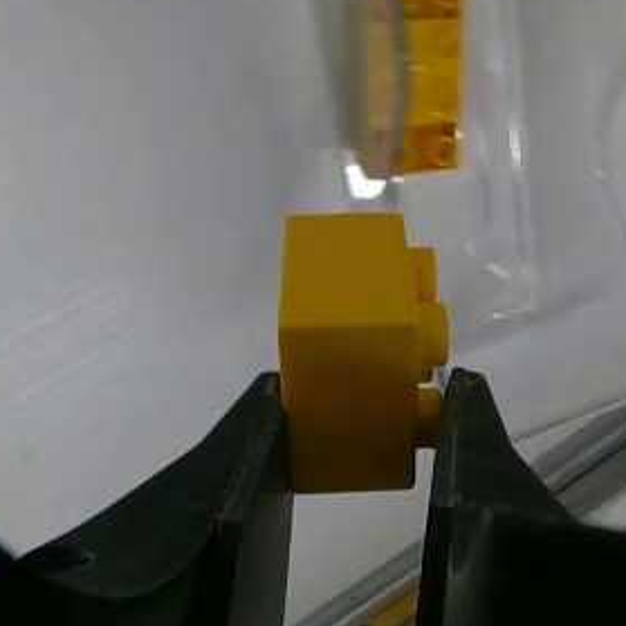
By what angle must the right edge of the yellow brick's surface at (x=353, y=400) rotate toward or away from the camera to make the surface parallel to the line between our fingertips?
turn it toward the camera by 1°
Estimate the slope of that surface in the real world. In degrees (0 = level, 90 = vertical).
24°
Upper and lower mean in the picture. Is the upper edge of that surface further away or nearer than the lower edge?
nearer
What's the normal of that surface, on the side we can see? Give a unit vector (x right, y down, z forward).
x=-0.04, y=0.50, z=-0.86
